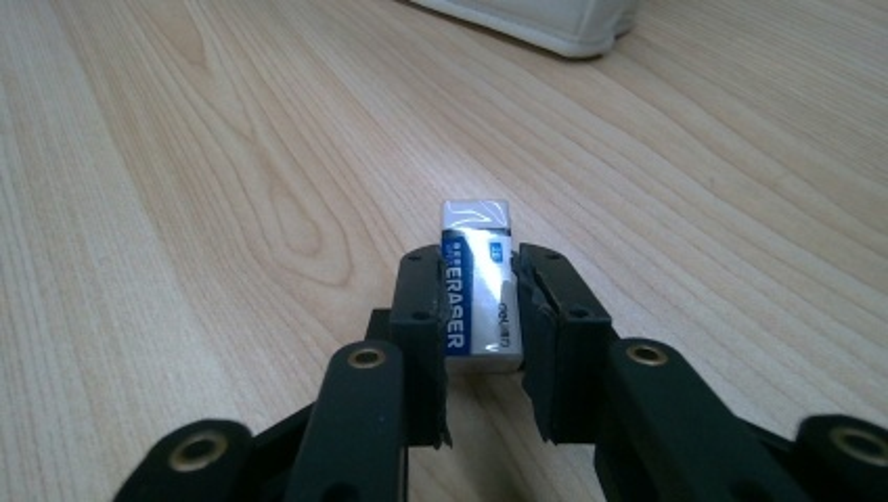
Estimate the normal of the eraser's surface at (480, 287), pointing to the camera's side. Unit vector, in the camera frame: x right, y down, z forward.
(-0.02, -0.43, -0.90)
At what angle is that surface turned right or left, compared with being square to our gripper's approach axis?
2° left
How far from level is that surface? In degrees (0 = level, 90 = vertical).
7°
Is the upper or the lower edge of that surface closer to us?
the lower edge
